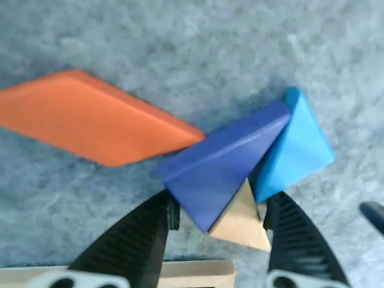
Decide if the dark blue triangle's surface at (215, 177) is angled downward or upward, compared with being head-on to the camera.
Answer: downward
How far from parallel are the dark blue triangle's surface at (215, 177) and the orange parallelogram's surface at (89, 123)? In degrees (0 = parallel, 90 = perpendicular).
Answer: 16°
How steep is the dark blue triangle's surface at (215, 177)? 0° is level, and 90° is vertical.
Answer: 17°
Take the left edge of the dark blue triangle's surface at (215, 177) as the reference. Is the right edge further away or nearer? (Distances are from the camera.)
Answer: further away
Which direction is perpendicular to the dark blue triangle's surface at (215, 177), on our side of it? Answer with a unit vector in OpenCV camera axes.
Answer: x=0.27, y=0.64, z=-0.72
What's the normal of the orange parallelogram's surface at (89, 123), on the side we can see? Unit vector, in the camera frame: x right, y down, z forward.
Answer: x=0.06, y=0.51, z=-0.86
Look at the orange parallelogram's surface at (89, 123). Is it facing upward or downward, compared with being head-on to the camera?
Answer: downward
